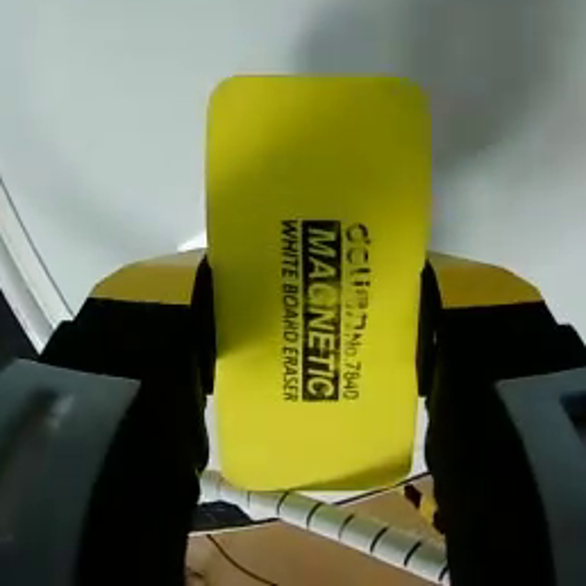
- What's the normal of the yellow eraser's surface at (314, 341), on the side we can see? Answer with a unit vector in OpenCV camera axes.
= (-0.05, 0.30, -0.95)
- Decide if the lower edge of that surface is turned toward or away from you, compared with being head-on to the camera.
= Away
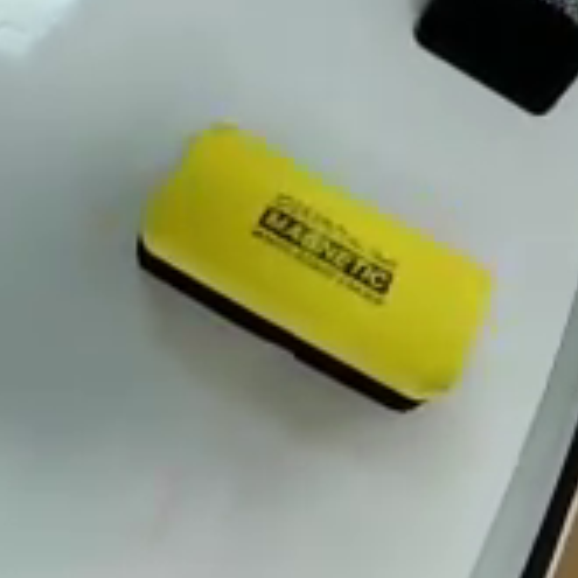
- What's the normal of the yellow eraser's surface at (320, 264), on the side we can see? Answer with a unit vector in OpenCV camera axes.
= (0.21, -0.35, -0.91)
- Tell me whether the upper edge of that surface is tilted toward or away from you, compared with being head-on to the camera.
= Away
